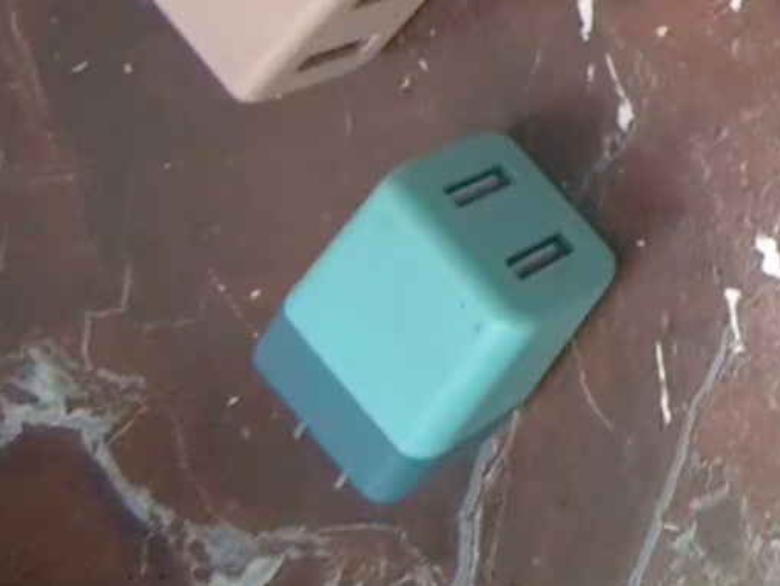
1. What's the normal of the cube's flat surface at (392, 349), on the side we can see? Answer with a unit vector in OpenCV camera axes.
(-0.71, 0.32, -0.63)
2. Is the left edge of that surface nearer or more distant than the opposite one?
more distant
